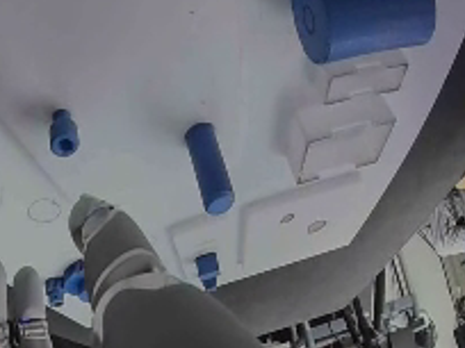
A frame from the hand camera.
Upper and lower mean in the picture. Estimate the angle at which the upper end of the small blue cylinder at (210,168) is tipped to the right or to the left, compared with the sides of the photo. 17° to the left.
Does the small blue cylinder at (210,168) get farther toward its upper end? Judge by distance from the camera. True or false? True.
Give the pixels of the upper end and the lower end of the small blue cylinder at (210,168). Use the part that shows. (195,124) and (223,213)
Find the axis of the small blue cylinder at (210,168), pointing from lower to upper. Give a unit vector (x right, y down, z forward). [-0.32, -0.80, 0.52]
